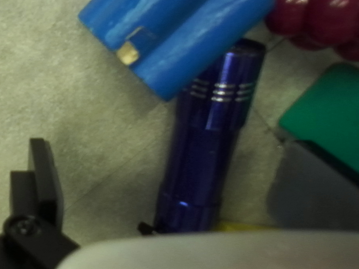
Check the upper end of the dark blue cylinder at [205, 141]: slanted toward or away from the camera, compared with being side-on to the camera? toward the camera
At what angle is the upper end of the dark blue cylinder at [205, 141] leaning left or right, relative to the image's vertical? right by 18°
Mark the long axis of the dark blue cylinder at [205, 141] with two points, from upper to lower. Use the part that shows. [239, 38] and [174, 238]
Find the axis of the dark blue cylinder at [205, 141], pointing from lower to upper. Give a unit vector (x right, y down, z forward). (0.22, -0.87, -0.44)
